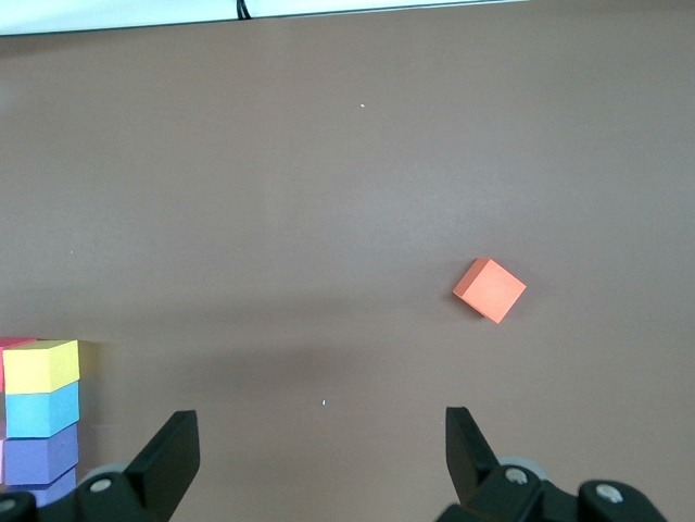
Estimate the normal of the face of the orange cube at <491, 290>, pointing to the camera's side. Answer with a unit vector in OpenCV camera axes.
[-0.10, 0.02, -0.99]
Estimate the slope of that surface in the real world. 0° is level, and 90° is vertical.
3 degrees
